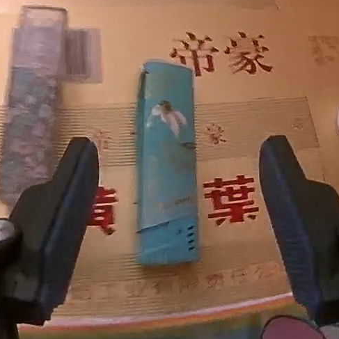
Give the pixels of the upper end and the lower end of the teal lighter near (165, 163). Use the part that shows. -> (163, 60) and (168, 266)
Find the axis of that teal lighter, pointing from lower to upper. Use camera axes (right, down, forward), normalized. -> x=-0.03, y=-0.95, z=0.30
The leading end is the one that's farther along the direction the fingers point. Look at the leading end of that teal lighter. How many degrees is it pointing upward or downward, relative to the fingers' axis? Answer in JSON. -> {"direction": "up", "degrees": 39}
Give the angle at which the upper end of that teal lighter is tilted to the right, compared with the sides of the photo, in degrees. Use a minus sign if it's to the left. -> -2
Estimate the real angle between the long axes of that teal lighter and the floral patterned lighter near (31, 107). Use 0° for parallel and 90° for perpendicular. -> 2°
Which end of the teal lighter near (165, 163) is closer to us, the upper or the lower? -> the lower end
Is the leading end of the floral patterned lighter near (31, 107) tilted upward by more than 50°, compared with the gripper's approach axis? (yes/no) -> no
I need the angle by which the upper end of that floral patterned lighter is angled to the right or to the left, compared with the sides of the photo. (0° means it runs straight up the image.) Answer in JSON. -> {"direction": "right", "degrees": 6}
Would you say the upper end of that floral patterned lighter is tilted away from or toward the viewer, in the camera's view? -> away
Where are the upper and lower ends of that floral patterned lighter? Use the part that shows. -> (45, 5) and (23, 209)
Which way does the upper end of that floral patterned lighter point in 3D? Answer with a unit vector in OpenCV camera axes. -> x=-0.05, y=-0.96, z=0.27
